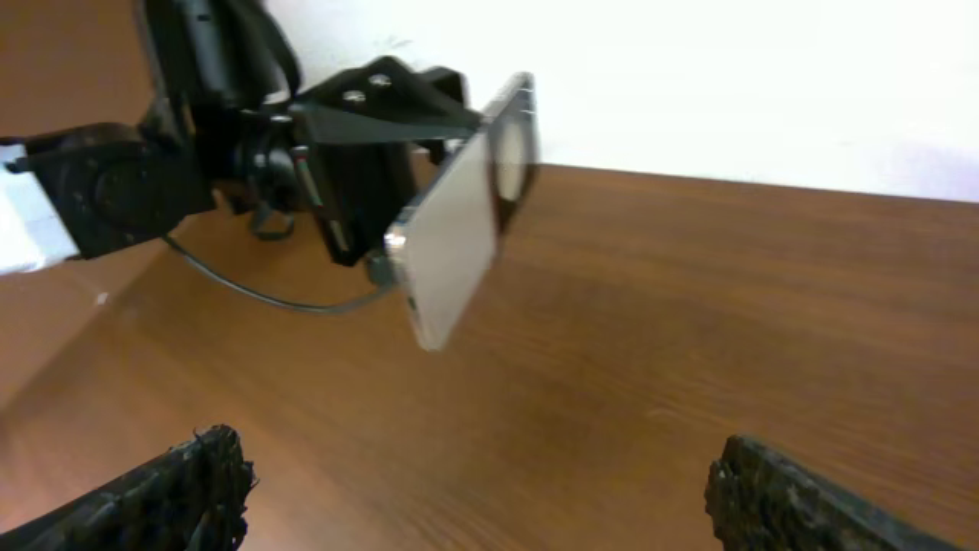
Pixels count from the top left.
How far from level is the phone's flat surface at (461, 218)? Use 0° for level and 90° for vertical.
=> 82 degrees
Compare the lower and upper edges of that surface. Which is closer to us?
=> upper
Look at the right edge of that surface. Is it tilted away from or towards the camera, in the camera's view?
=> away
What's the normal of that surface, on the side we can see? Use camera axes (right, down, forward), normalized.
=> [0.90, 0.15, -0.40]
